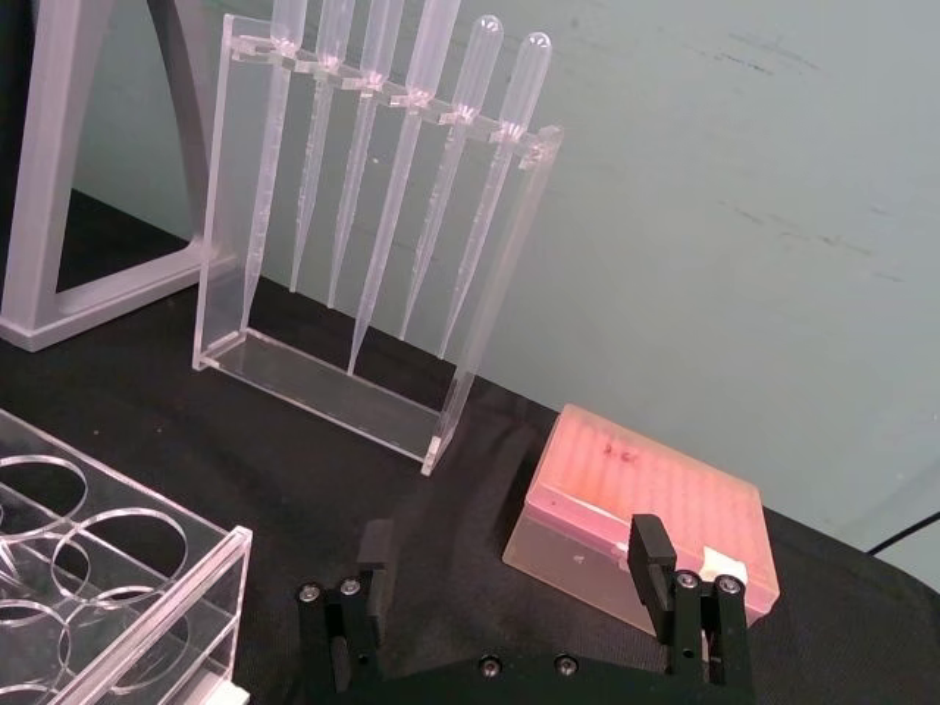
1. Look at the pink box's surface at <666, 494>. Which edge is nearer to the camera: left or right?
left
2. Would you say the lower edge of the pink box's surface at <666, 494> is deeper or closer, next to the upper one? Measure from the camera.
closer
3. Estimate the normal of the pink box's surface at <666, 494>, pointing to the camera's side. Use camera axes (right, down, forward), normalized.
x=0.25, y=-0.81, z=-0.53
